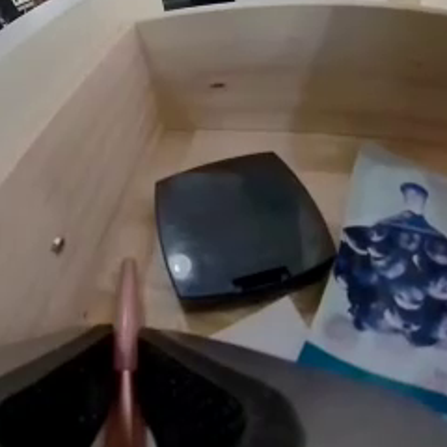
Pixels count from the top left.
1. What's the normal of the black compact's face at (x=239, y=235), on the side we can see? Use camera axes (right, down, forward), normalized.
(-0.04, -0.54, -0.84)
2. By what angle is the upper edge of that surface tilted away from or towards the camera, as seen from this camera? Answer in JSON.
{"direction": "away", "degrees": 30}
